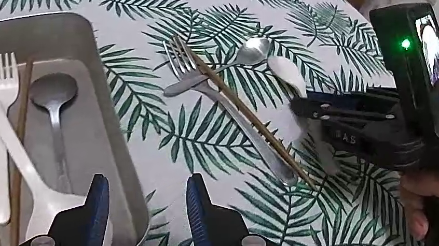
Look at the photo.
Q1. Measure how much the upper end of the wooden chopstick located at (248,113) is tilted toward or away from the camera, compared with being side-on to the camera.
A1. Away by 17 degrees.

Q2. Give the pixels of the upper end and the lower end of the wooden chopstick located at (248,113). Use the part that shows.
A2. (176,39) and (316,190)

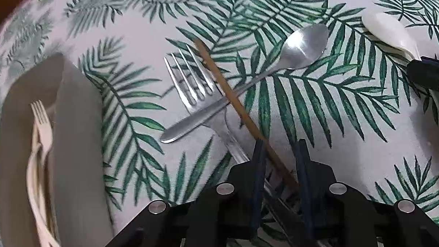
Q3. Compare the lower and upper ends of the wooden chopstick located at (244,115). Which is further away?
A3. Upper.

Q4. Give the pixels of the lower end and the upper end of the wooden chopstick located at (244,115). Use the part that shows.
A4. (298,189) and (195,39)

